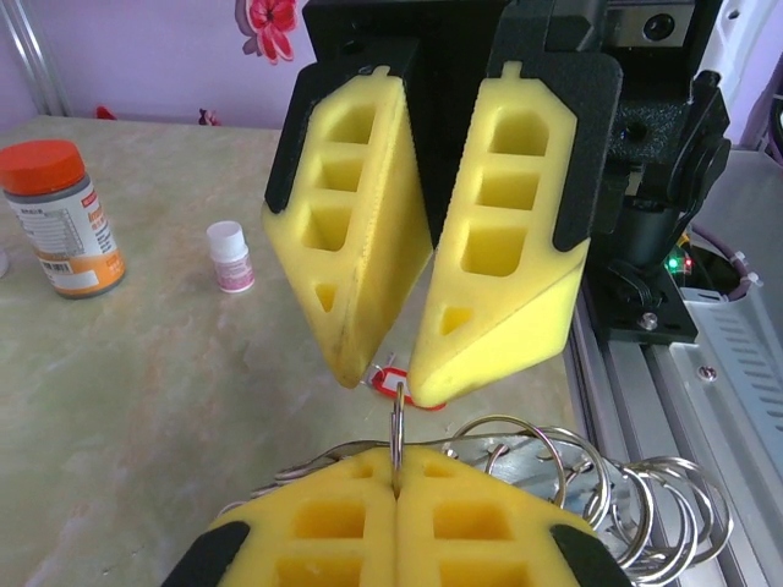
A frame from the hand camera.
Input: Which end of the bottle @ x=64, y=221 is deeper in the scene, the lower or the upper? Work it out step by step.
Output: Ends: lower x=94, y=295; upper x=32, y=141
Axis, upper to lower (right, down, forward): x=-0.03, y=0.82, z=0.58
Result: lower
